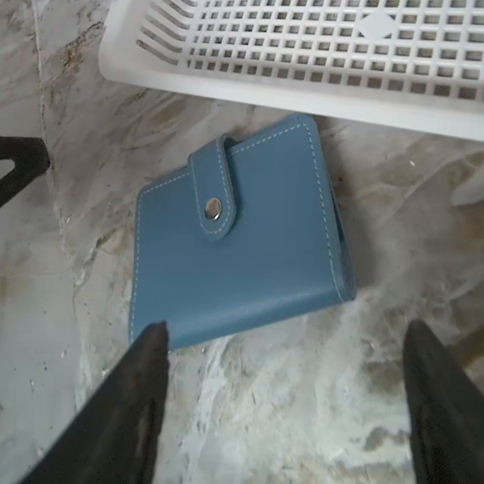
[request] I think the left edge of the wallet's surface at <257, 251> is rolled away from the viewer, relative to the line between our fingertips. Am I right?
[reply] Yes.
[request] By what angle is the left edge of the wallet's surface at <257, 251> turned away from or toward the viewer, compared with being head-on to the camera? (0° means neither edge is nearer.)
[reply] 31° away.
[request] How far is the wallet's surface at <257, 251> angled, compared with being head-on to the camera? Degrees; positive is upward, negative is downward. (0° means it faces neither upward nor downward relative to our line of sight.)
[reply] 9
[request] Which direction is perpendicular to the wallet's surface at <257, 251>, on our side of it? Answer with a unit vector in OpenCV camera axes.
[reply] [-0.54, -0.15, -0.82]
